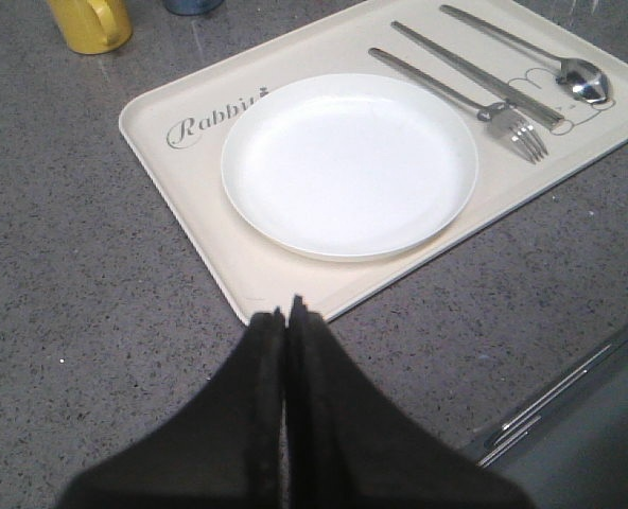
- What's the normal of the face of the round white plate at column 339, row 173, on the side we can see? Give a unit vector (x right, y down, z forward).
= [-0.03, -0.56, -0.83]
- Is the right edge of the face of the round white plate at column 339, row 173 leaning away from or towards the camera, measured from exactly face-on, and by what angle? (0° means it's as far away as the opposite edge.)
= 0 degrees
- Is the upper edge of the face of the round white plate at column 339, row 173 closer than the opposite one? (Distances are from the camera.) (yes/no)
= no
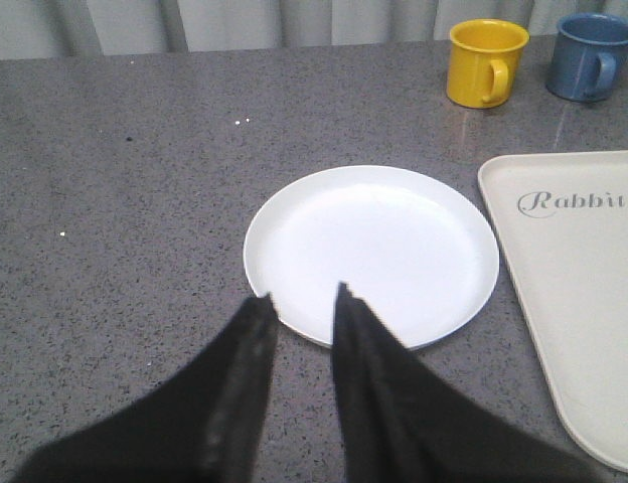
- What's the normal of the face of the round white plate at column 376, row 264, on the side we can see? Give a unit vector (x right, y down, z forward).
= [-0.06, -0.70, -0.72]
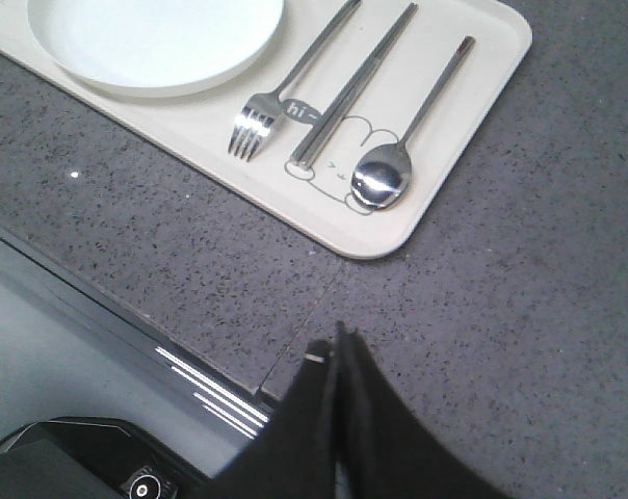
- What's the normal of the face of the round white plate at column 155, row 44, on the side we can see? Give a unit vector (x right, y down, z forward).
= [0.04, -0.45, -0.89]
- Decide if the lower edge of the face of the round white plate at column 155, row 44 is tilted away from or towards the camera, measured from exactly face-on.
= towards
